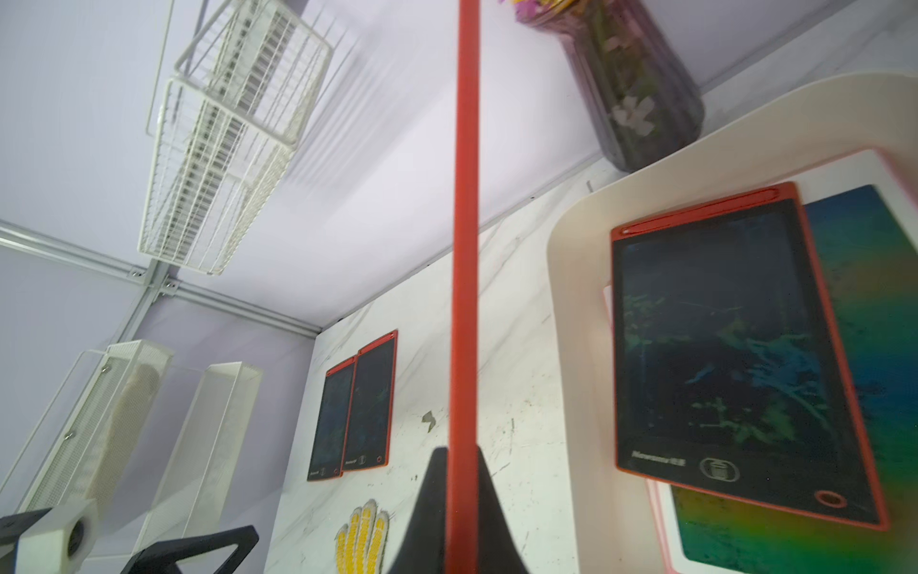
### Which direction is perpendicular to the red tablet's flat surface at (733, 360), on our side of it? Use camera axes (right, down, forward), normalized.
(-0.68, -0.37, -0.63)

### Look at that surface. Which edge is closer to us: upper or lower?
Lower.

